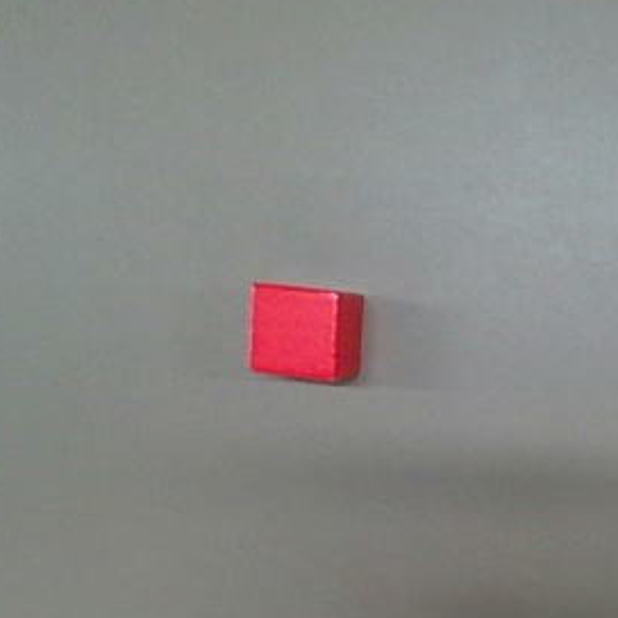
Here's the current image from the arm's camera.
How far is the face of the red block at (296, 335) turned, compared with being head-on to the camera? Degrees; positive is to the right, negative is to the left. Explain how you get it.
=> Normal (right, down, forward): x=-0.36, y=-0.01, z=-0.93
Result: -22
